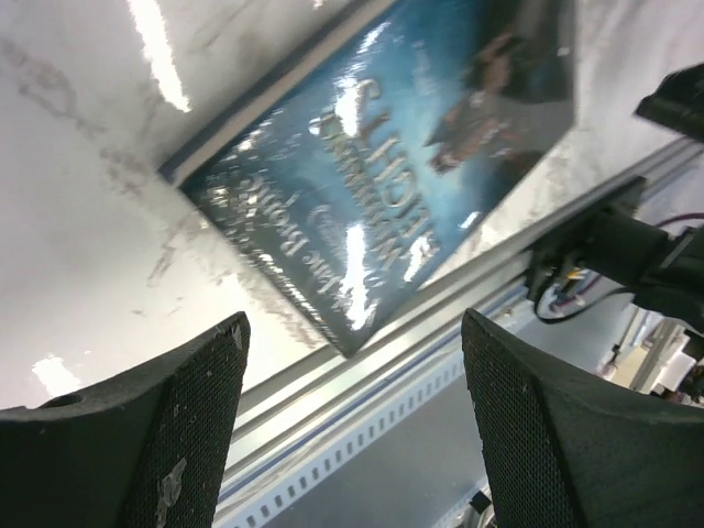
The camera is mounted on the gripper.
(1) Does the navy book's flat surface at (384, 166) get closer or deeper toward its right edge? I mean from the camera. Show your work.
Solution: Normal (right, down, forward): [0.60, 0.46, -0.65]
Result: deeper
